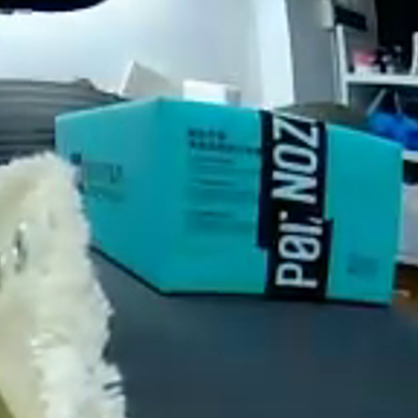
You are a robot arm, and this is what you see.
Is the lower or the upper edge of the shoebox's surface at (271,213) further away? Lower.
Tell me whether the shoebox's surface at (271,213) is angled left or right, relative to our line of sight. Right.
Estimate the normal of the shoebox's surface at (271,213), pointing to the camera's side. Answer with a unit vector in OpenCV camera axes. (0.42, 0.12, -0.90)
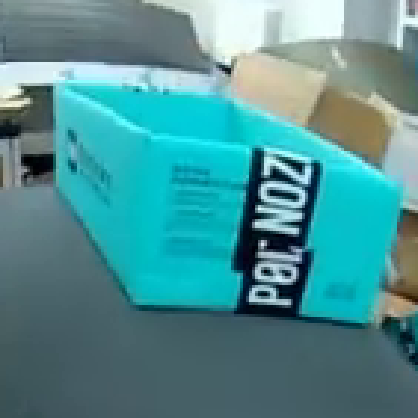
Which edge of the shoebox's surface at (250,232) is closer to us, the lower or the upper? Upper.
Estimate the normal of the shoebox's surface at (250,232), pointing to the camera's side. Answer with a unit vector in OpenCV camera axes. (0.35, 0.33, -0.87)
